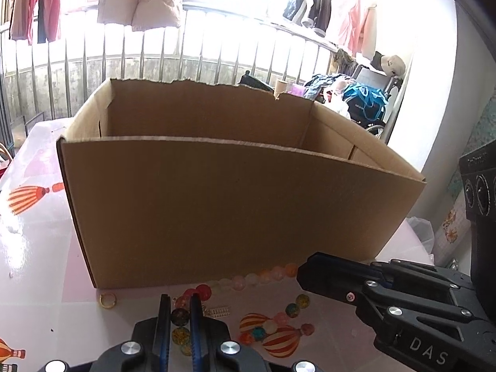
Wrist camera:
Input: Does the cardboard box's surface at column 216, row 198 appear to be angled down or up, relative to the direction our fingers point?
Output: down
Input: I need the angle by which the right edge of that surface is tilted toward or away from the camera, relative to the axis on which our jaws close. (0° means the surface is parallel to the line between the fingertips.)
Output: 7 degrees away from the camera
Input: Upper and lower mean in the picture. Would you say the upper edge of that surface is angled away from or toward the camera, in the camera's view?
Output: toward the camera
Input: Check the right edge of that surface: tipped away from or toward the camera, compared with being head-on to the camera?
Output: away from the camera
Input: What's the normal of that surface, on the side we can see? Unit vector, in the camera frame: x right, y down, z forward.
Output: [0.33, 0.57, -0.75]
